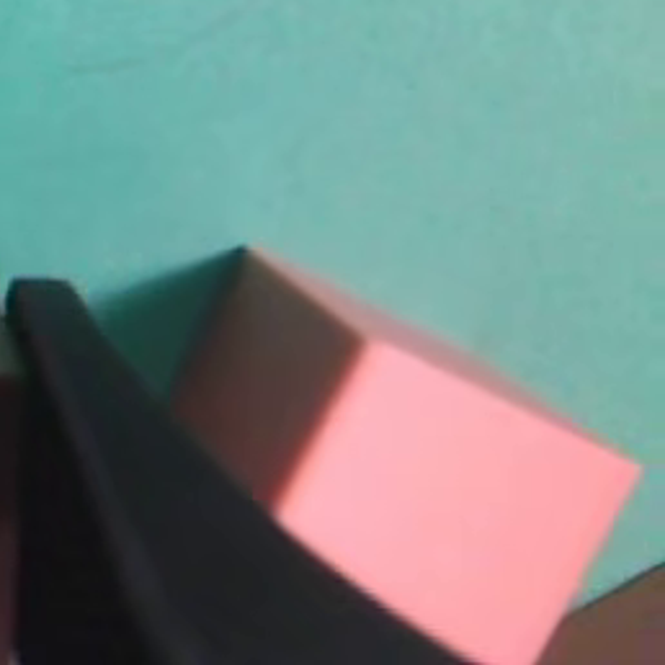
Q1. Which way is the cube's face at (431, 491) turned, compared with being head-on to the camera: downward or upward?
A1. Down.

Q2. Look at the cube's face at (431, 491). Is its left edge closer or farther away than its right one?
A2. Closer.

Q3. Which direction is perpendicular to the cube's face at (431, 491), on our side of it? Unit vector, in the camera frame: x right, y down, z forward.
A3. (0.36, 0.37, -0.86)

